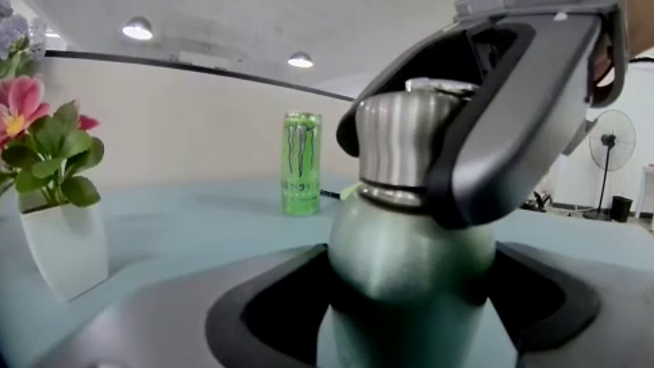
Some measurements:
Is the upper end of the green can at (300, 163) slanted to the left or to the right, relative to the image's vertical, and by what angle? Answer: 0 degrees
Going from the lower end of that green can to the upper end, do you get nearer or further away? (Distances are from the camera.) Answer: nearer
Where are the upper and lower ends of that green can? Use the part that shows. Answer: (302, 112) and (301, 215)
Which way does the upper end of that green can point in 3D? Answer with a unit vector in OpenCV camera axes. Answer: (0.00, -0.97, -0.25)
